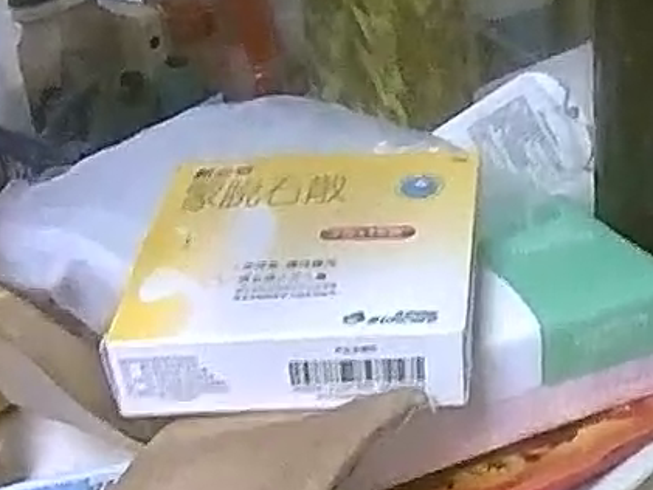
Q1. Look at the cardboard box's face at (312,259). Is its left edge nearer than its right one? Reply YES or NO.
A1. NO

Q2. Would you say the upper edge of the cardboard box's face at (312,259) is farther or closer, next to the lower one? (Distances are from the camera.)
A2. Farther

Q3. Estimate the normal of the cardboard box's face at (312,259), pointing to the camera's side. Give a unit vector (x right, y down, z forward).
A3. [-0.10, -0.81, -0.57]

